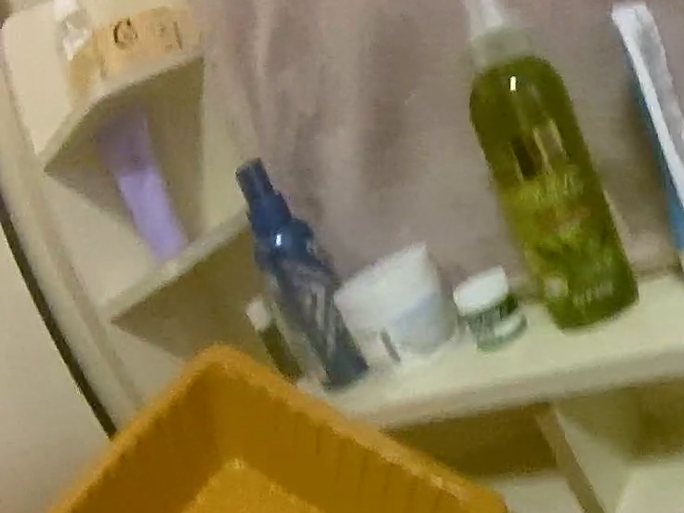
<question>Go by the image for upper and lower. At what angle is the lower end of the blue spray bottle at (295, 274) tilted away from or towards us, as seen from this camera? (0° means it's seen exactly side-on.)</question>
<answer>towards by 1 degree</answer>
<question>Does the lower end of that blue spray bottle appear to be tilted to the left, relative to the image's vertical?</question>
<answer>no</answer>
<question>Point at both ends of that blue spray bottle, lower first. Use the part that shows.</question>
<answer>(349, 384) and (247, 162)</answer>
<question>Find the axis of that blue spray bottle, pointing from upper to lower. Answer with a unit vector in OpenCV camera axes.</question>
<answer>x=0.45, y=0.89, z=0.00</answer>
